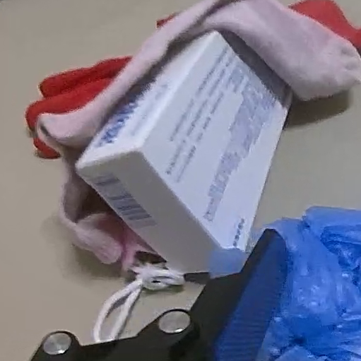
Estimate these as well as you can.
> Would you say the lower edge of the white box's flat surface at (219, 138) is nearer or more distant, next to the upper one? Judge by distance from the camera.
Nearer.
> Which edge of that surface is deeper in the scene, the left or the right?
The right edge.
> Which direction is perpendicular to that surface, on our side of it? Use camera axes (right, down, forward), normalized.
x=0.73, y=-0.18, z=-0.66
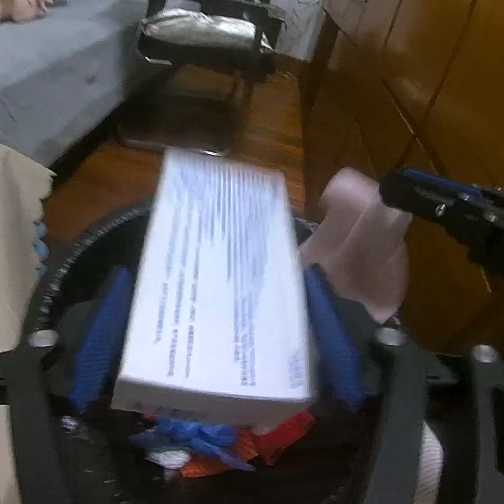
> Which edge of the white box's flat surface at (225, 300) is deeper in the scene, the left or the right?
The right edge.
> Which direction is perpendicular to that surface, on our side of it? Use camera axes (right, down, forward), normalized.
x=0.25, y=-0.48, z=-0.84
